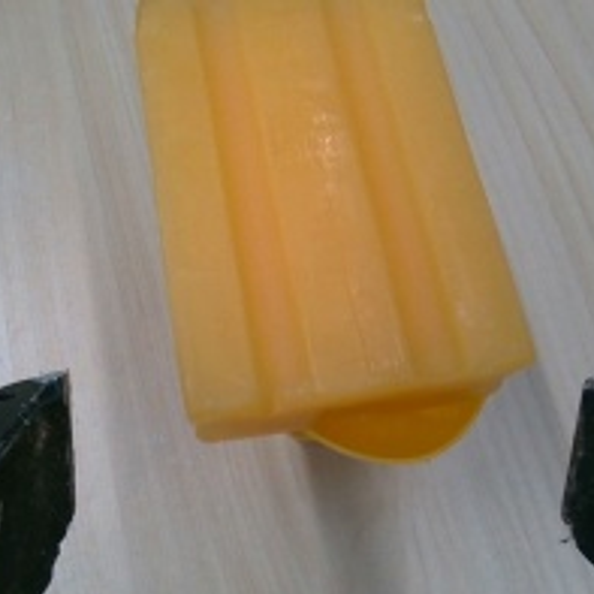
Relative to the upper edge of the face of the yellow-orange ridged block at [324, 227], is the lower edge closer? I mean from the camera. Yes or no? Yes.
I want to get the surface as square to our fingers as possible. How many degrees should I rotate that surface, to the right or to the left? Turn it 1° to the right.
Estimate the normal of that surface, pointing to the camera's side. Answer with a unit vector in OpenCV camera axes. (0.06, -0.38, -0.92)
